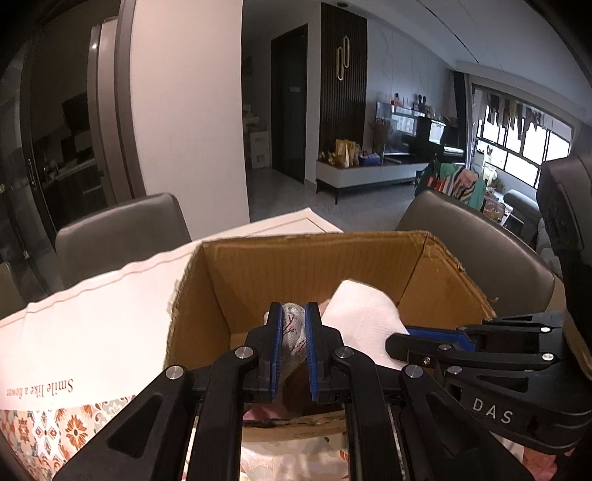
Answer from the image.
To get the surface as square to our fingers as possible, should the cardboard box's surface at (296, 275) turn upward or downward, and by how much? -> turn it up by 21°
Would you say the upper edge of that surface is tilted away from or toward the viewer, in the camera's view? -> toward
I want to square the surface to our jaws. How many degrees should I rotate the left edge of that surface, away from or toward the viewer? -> turn it away from the viewer by 6°
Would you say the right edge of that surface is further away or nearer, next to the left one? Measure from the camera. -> further away
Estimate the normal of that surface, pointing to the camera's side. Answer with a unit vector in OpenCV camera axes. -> [0.12, 0.55, -0.83]
